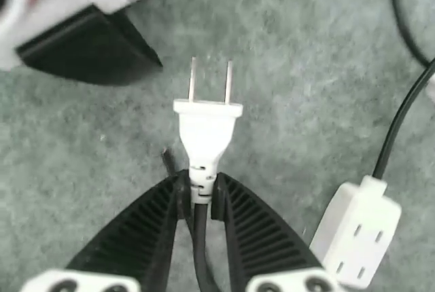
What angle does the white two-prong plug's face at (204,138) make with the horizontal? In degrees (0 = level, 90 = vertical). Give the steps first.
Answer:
Normal (right, down, forward): x=-0.02, y=0.46, z=-0.89
Up: x=0.08, y=0.26, z=-0.96
Result: 13°.
